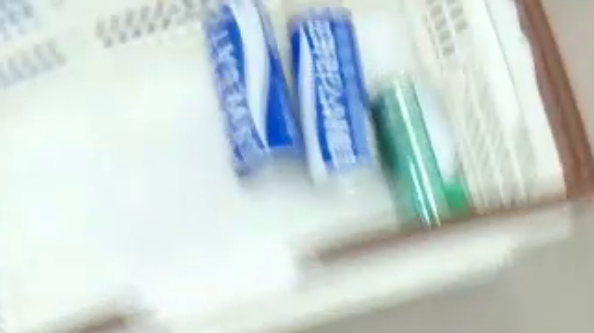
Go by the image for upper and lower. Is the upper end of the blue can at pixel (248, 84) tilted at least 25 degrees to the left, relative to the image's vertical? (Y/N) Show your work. Ends: upper (229, 1); lower (270, 168)
Result: N
